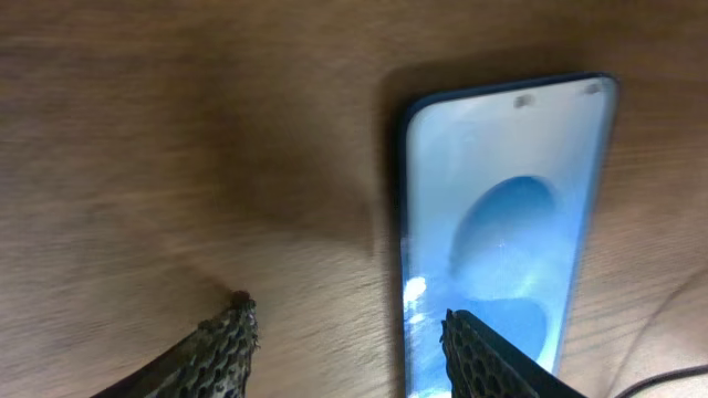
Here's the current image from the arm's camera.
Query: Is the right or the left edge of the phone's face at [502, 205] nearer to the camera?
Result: Left
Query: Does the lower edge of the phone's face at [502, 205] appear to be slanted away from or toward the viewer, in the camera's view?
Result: Away
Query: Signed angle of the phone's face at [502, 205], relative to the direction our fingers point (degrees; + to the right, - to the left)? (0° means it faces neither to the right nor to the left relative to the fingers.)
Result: 21
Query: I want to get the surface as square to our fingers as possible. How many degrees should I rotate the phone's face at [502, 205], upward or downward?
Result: Turn it down by 4 deg
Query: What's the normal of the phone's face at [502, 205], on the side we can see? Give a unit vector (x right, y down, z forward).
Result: (0.35, 0.35, -0.87)
